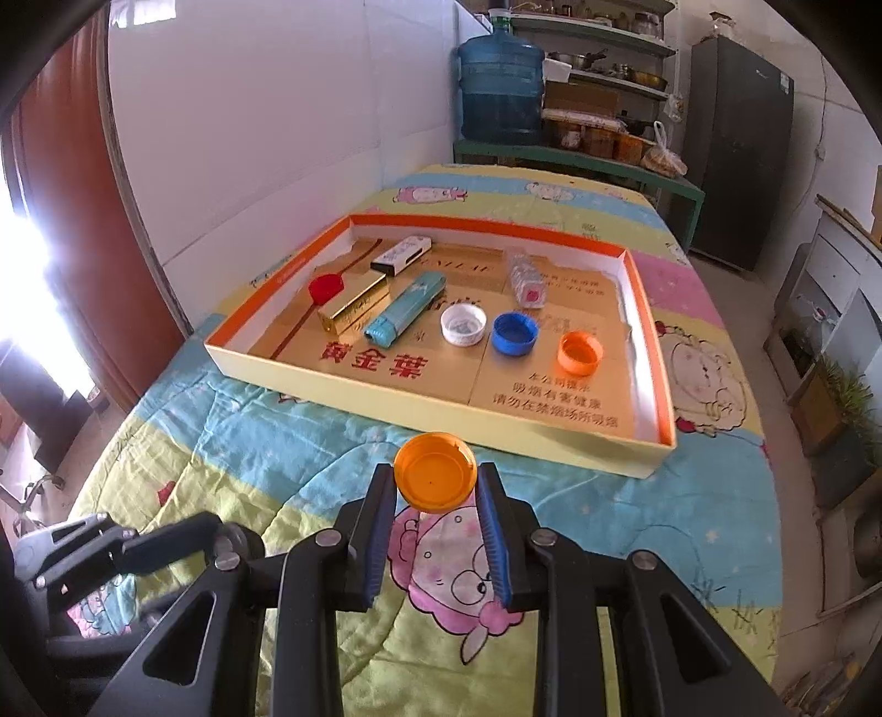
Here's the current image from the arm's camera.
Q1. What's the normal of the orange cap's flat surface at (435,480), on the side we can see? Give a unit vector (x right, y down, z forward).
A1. [-0.02, -0.64, -0.76]

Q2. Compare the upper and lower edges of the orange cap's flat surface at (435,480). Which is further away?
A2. Upper.

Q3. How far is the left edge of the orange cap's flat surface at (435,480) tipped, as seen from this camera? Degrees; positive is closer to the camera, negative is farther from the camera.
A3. -2

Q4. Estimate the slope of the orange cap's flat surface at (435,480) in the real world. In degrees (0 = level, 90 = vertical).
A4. 5°.

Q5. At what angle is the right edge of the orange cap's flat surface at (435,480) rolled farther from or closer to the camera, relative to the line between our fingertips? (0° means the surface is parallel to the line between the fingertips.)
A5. Closer by 2°.

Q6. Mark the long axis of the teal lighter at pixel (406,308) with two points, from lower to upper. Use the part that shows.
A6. (373,345) and (441,272)

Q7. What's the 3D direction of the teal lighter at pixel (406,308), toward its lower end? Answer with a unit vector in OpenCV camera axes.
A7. [-0.49, 0.67, -0.55]

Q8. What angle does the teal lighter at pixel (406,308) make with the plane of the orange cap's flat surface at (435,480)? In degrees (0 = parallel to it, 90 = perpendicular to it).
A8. 0°.

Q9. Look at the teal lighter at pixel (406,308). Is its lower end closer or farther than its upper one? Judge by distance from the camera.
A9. Closer.

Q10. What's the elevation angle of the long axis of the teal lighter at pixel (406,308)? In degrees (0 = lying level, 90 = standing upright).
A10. 4°.

